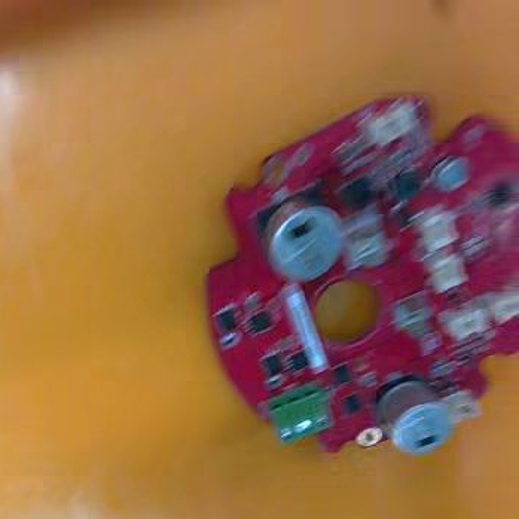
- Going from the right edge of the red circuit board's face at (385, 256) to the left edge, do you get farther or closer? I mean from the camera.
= closer
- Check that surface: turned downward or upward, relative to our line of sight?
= downward
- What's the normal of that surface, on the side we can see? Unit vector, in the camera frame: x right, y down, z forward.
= x=0.11, y=0.26, z=-0.96
